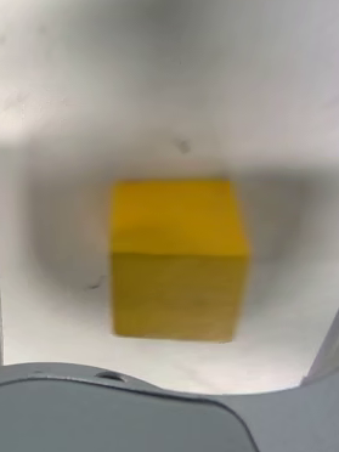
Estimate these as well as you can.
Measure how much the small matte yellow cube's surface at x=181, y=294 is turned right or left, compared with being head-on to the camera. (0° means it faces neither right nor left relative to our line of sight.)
4° right
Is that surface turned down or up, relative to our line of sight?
down
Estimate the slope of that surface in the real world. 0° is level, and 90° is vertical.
4°
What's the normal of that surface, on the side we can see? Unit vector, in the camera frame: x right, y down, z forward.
x=0.05, y=0.57, z=-0.82
